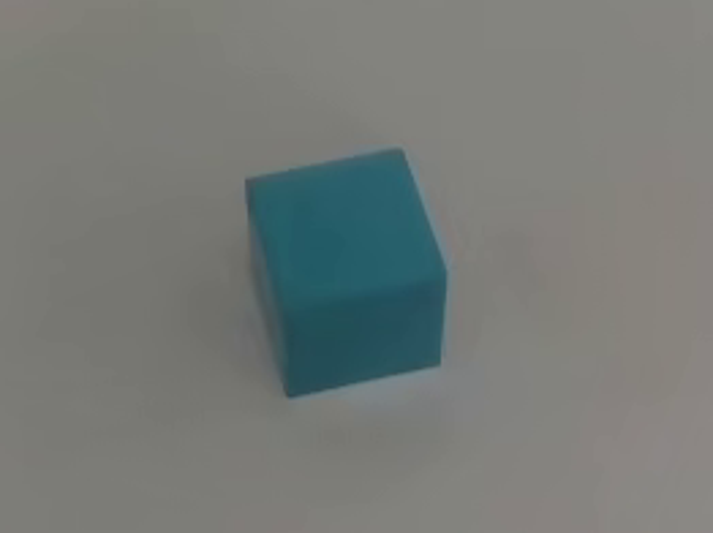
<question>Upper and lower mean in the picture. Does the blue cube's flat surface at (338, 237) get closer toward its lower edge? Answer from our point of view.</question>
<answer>yes</answer>
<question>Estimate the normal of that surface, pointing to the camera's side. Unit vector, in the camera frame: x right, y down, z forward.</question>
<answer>[0.00, -0.59, -0.81]</answer>
